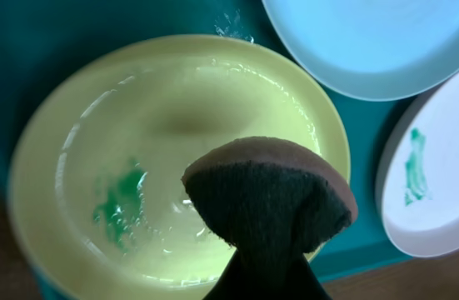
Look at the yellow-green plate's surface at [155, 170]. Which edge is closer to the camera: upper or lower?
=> upper
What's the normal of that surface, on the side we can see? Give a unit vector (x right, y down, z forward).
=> (0.18, 0.38, -0.91)
